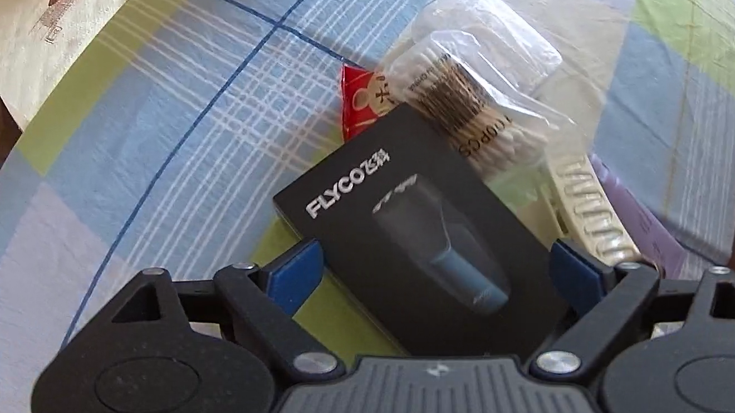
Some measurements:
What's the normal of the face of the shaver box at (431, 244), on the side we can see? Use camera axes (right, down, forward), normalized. [0.06, -0.28, -0.96]
